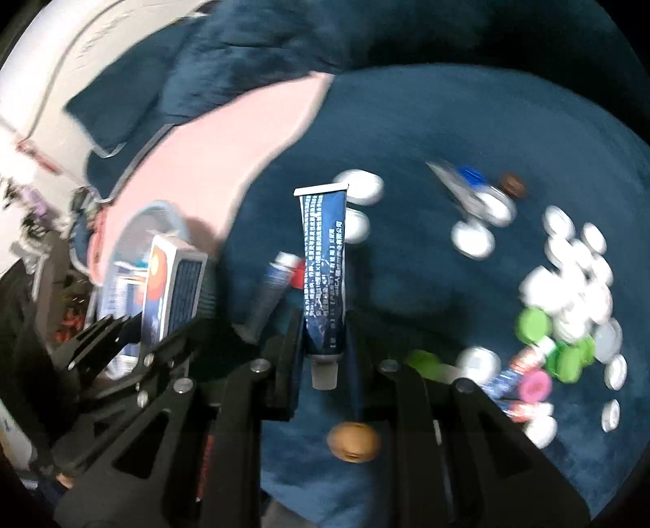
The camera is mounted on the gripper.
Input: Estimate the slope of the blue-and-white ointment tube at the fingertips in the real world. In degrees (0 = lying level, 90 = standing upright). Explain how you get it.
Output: Ends: upper (x=323, y=183); lower (x=326, y=390)
Axis, lower to upper (right, down, forward): (-0.01, -0.99, 0.13)
Up: (-0.35, -0.32, -0.88)
Result: 12°
